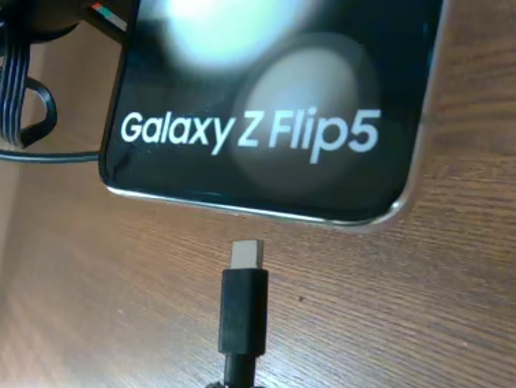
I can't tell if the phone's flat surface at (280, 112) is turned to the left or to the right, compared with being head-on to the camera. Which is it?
To the left.
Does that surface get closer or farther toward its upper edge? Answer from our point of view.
Farther.
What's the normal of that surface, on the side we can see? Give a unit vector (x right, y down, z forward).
(-0.50, -0.20, -0.84)
